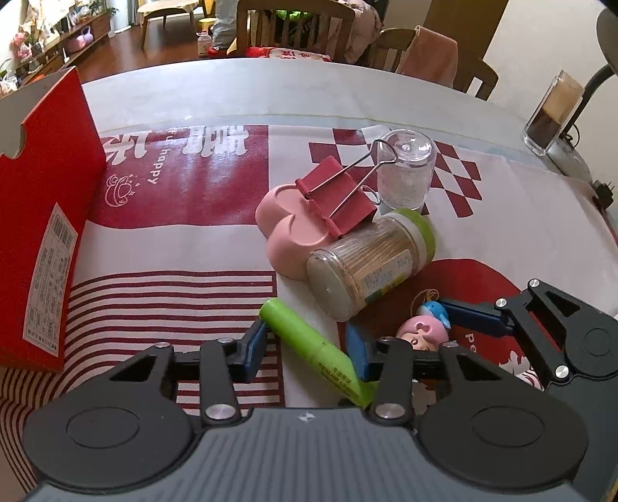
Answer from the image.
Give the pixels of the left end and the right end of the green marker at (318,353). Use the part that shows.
(266,302) and (371,401)
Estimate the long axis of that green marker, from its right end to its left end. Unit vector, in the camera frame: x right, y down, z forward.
(-0.68, -0.51, 0.54)
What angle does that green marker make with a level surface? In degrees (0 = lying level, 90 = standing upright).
16 degrees
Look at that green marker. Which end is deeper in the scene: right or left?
the left end
